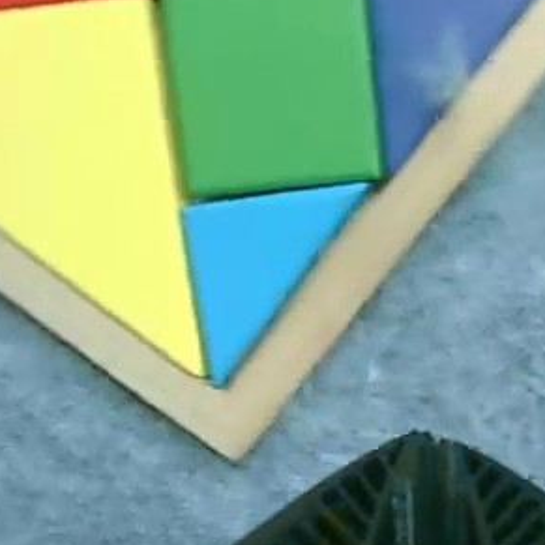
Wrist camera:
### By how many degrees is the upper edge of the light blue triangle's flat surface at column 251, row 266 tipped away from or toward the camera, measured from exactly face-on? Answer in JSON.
{"direction": "toward", "degrees": 10}

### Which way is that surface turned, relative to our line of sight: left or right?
Left.

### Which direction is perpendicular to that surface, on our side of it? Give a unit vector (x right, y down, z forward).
x=-0.21, y=0.18, z=-0.96

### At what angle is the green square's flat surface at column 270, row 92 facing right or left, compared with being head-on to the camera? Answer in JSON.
{"direction": "left", "degrees": 14}

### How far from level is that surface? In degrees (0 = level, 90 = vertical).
2 degrees.

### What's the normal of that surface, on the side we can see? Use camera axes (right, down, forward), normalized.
x=-0.24, y=0.17, z=-0.95

